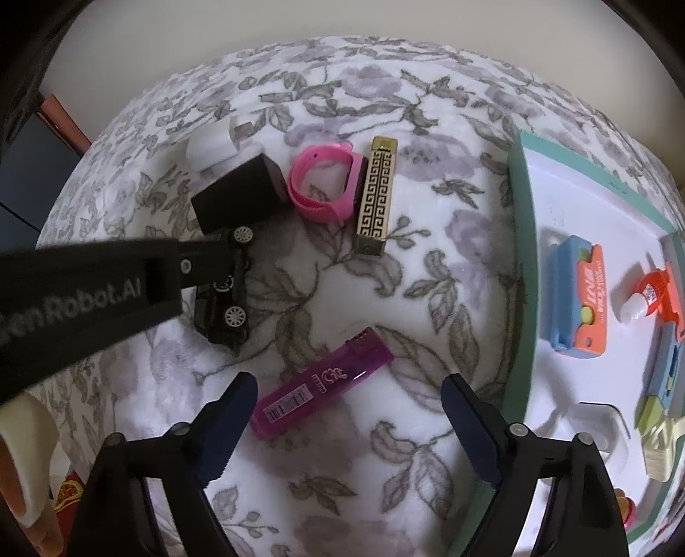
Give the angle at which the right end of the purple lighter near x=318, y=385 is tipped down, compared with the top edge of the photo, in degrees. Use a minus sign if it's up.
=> -34
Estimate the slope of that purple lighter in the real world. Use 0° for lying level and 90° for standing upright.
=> 1 deg
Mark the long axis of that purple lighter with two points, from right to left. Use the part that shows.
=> x=383, y=339 and x=252, y=428
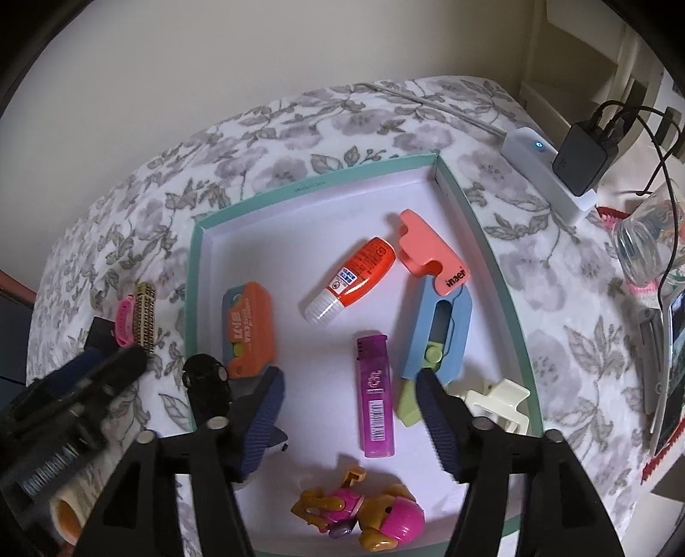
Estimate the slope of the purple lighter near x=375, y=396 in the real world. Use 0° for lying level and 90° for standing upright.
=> 1 deg
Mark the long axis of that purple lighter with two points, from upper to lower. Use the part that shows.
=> x=370, y=335 and x=379, y=457
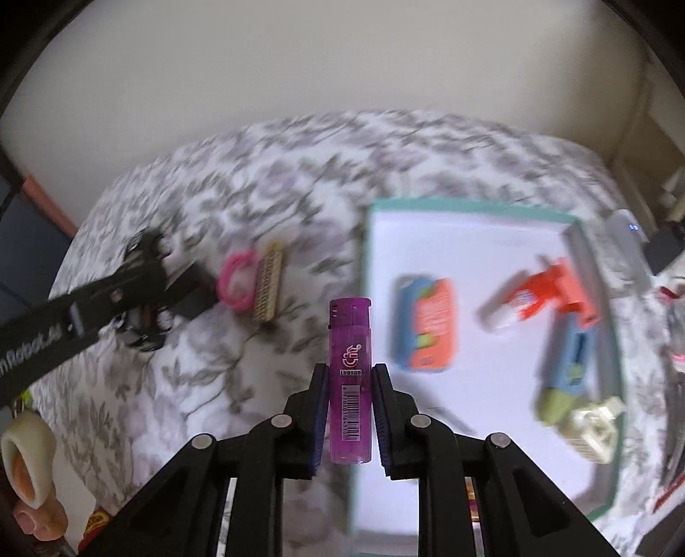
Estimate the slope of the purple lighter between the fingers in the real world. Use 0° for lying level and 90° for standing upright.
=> 11 deg
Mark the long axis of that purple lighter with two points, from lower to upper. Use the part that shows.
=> x=350, y=463 and x=348, y=297
